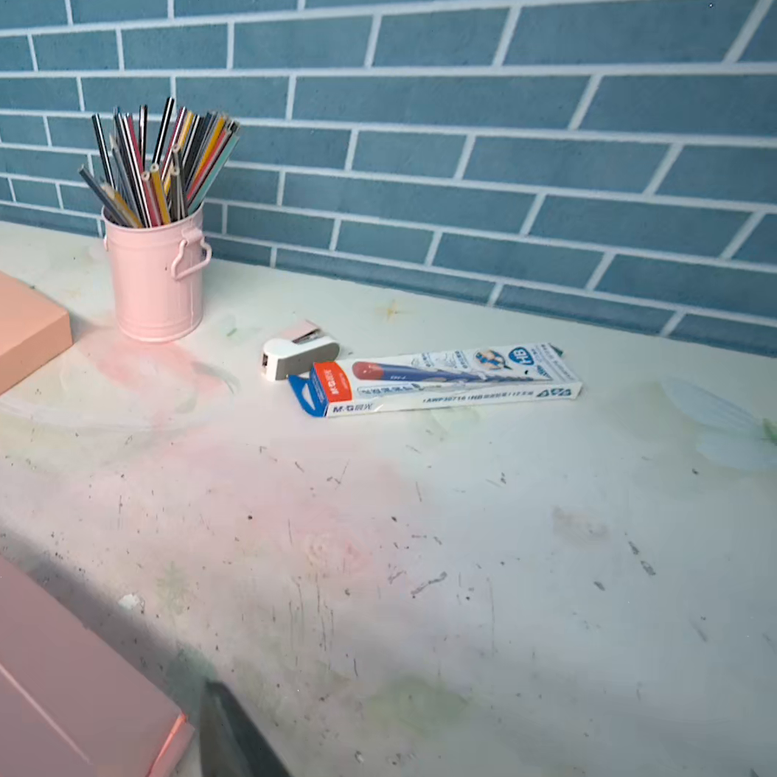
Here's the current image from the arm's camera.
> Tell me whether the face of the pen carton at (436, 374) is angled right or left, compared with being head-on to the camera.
Right.
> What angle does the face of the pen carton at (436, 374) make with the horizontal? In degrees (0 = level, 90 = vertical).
2°.
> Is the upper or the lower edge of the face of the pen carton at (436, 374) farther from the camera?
Upper.
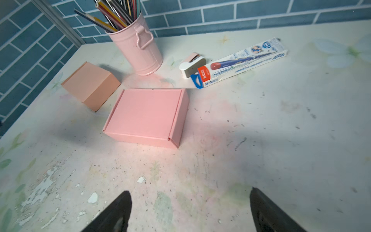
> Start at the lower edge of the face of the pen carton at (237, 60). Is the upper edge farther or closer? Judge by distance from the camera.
Farther.
